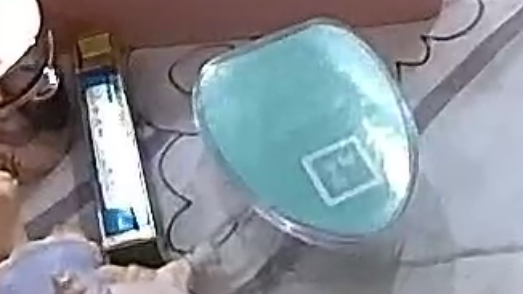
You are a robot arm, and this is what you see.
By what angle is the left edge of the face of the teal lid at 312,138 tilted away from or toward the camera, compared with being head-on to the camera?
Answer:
Away by 3°.
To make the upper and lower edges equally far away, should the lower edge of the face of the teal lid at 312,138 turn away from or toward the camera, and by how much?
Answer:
Turn it away from the camera by 31°.
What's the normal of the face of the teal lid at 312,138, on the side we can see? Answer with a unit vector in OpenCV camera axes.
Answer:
[-0.08, -0.51, -0.85]
